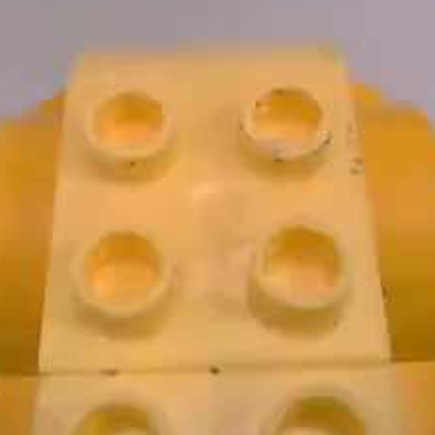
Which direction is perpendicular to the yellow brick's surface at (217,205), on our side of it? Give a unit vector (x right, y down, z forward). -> [0.04, -0.41, -0.91]
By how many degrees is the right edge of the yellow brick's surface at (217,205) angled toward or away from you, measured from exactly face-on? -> away by 2°
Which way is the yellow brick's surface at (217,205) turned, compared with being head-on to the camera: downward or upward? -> up
